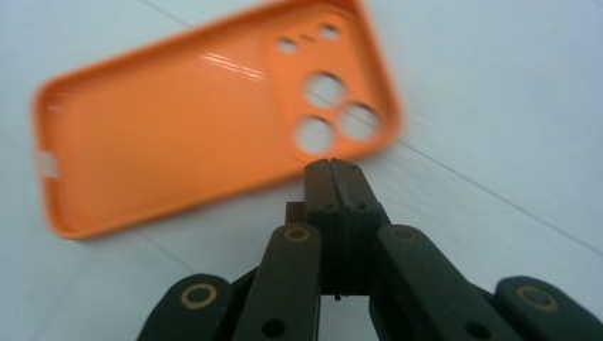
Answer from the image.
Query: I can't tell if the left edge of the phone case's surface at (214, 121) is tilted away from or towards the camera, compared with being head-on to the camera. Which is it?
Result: Away from the camera.
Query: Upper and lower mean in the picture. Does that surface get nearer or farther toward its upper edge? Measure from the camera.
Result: Farther.
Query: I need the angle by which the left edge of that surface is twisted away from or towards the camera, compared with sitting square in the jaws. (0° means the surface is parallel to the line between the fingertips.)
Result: 6° away from the camera.
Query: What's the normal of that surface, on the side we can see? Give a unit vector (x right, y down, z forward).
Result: (-0.09, -0.14, -0.99)
